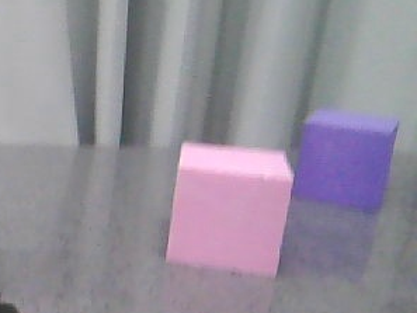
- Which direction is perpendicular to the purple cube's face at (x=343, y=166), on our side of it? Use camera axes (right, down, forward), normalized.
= (-0.32, 0.20, -0.93)
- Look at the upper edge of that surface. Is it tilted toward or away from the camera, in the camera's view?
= toward
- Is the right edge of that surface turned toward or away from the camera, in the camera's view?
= toward
